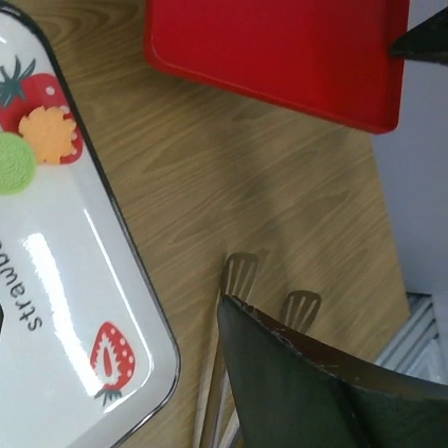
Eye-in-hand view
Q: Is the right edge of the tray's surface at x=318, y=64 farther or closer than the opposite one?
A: Farther
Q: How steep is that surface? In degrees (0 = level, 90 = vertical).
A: 11°
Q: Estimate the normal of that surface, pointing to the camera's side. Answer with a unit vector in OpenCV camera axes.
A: [0.58, -0.07, -0.81]
